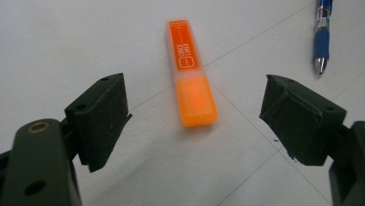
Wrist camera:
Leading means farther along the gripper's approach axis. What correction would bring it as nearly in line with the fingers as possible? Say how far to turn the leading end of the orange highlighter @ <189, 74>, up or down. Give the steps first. Ends: upper <175, 18>; lower <202, 125>
Axis, lower to upper (right, down, forward): (-0.17, -0.85, 0.50)
Fingers: (0.00, -0.30, 0.95)
Result: turn it down by 42°
